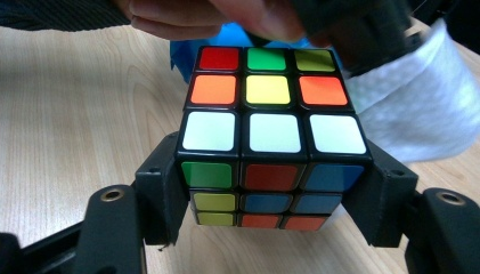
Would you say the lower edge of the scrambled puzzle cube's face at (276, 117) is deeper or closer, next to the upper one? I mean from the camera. Closer
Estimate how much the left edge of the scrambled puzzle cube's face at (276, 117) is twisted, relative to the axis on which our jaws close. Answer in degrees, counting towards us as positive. 0
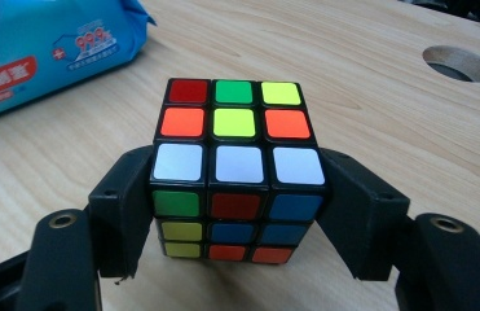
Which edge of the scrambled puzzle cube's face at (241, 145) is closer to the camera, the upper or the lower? Lower
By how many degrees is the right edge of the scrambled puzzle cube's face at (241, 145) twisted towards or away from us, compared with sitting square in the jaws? 0 degrees
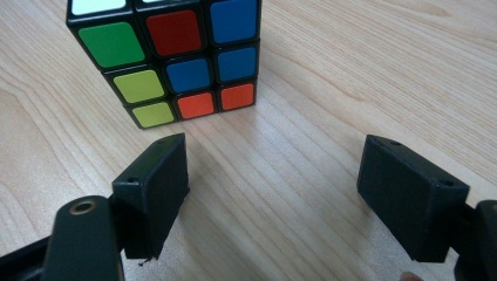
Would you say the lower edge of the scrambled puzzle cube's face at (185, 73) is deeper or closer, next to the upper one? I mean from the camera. Deeper
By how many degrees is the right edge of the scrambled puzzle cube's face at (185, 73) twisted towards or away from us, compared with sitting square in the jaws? Away by 17 degrees
